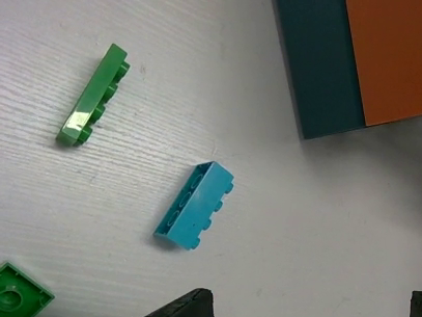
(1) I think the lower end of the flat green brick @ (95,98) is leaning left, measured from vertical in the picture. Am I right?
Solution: yes
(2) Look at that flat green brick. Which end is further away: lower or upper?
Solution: upper
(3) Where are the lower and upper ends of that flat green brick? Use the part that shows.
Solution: (66,146) and (124,50)
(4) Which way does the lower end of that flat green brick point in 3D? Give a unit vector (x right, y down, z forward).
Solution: x=-0.48, y=0.86, z=-0.18
